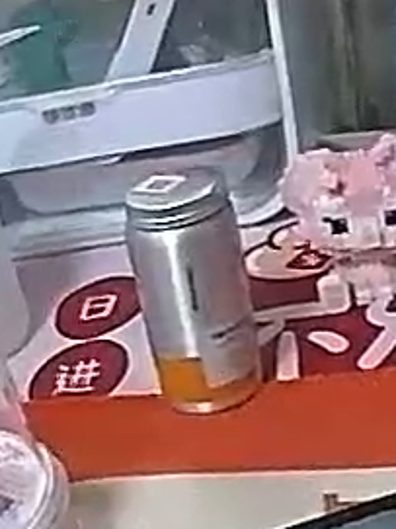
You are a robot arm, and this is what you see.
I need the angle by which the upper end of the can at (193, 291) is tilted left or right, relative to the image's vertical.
Left by 10°
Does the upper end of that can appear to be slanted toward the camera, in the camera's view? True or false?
True
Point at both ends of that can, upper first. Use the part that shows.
(173, 170) and (215, 412)
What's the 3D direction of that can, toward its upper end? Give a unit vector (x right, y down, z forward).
(-0.16, -0.91, -0.37)
